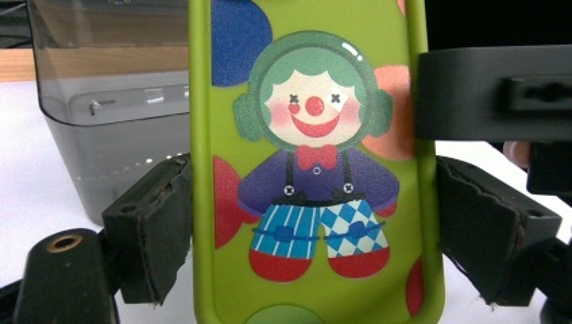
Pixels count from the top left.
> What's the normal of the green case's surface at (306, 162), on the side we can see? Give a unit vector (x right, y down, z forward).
[0.04, -0.07, -1.00]
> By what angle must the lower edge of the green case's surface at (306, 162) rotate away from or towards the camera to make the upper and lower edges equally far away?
Turn it 4° away from the camera.
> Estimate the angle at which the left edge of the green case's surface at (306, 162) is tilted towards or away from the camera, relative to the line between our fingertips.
2° towards.
